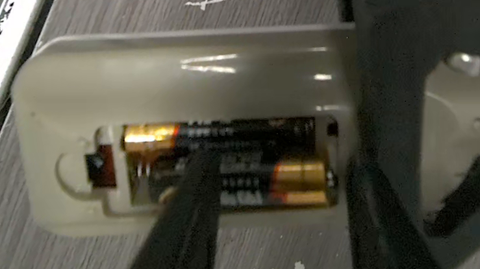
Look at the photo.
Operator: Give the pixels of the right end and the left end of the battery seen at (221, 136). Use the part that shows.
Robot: (315, 134) and (122, 138)
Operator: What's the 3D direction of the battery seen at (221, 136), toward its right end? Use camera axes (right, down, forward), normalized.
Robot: (1.00, 0.00, -0.05)
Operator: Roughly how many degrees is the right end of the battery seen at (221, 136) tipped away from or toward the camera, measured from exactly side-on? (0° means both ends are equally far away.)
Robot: 5 deg toward
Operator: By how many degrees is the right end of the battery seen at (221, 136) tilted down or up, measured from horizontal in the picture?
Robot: 1 deg up
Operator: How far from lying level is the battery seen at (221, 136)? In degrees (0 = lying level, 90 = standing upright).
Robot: 17 deg
